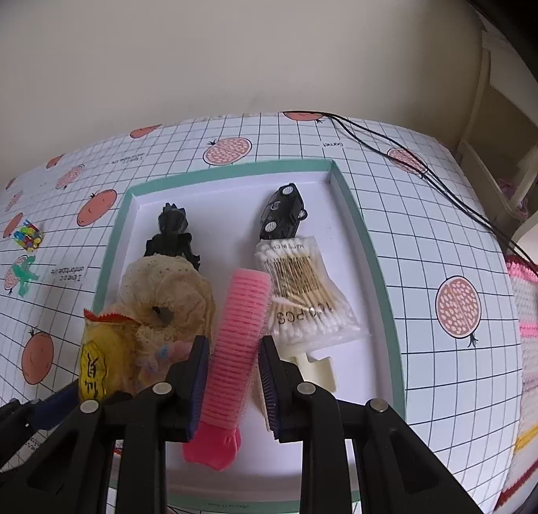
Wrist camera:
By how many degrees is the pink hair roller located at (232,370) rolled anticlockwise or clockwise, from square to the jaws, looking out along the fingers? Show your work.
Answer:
Ends: upper (253,269); lower (209,469)
Axis, lower to upper (right, down, forward): [0.15, -0.90, 0.41]
Fingers: [-0.16, -0.17, 0.97]
Result: 14 degrees clockwise
